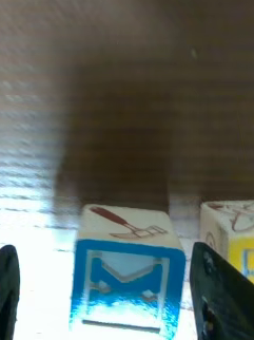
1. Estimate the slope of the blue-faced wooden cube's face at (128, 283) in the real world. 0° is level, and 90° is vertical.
3°.
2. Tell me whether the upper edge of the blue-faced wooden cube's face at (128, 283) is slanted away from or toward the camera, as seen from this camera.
Toward.
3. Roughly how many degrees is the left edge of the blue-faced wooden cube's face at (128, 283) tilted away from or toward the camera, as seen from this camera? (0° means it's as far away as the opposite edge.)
Toward by 2°.
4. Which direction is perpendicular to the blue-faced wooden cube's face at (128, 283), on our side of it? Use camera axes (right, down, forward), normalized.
[0.04, 0.16, -0.99]
